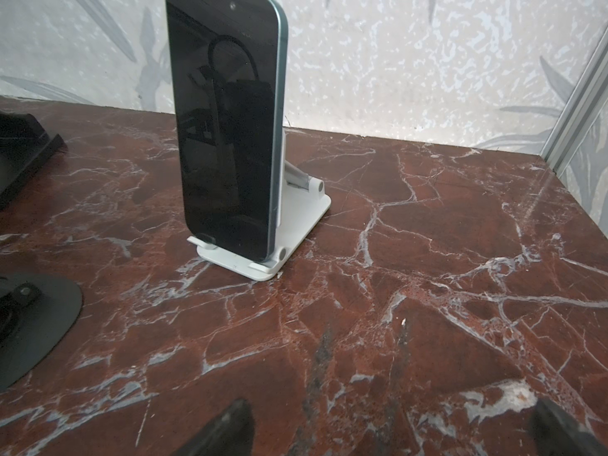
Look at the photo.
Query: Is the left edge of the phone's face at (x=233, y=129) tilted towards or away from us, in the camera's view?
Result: away
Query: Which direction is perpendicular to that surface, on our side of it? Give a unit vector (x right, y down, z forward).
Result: x=-0.51, y=0.34, z=-0.79
